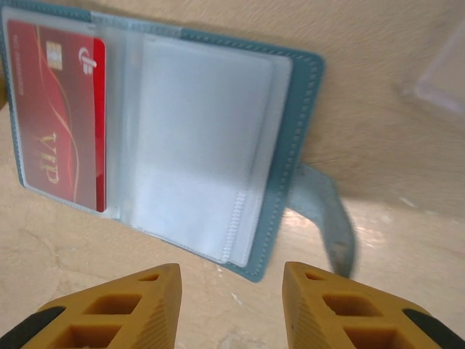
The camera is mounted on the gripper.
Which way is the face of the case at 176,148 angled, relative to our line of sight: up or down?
down

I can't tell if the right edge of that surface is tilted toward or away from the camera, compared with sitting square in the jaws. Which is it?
toward

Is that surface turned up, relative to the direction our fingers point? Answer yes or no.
yes

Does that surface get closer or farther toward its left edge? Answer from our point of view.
farther

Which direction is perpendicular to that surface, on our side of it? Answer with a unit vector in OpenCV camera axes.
x=-0.26, y=0.28, z=-0.92

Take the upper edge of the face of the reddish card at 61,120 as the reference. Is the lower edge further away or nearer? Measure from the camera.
further away

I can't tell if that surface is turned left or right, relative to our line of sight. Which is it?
left

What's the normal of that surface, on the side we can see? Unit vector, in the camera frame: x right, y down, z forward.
x=-0.30, y=0.34, z=-0.89

